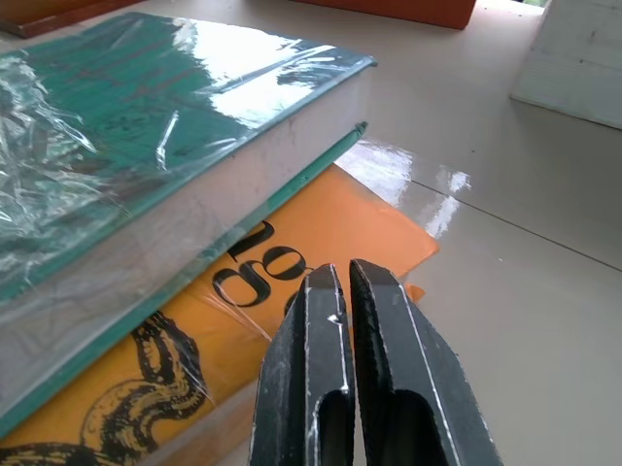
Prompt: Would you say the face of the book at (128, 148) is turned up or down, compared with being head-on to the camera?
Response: Up.

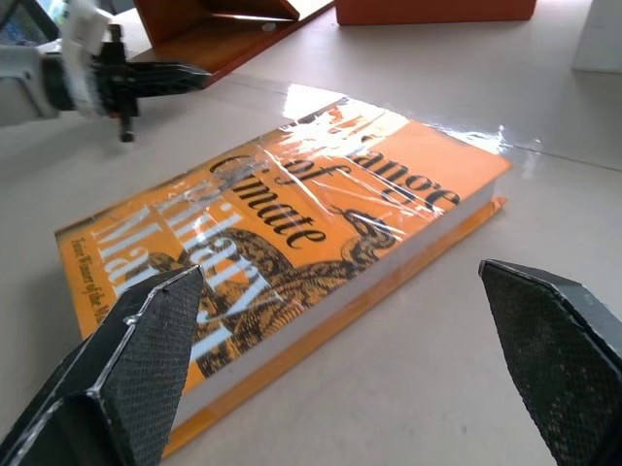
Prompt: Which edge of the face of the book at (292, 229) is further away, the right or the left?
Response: The left edge.

